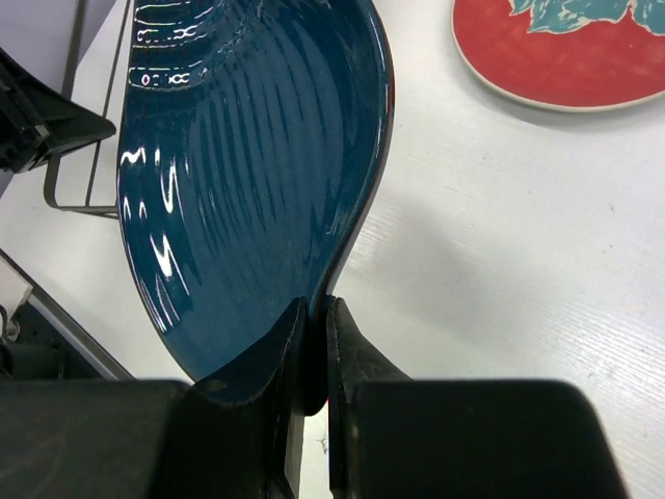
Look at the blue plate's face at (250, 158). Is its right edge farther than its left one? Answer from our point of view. No.
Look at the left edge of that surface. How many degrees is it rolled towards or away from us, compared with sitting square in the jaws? Away from us by 23°.
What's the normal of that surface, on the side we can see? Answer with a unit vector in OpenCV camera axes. (-0.41, 0.06, -0.91)
